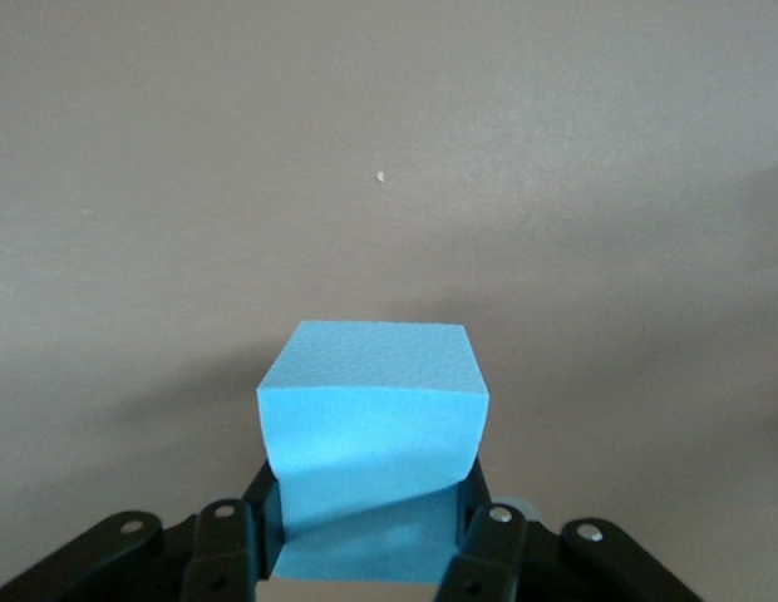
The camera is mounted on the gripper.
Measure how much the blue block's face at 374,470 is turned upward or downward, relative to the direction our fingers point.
10 degrees down
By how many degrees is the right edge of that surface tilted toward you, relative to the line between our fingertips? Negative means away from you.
0
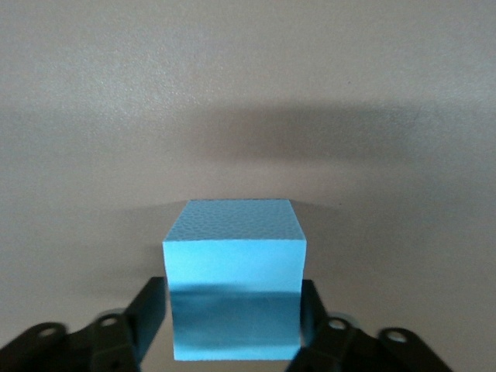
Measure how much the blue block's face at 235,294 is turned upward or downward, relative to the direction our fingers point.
16 degrees down
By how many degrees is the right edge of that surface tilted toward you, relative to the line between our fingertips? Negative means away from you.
-3
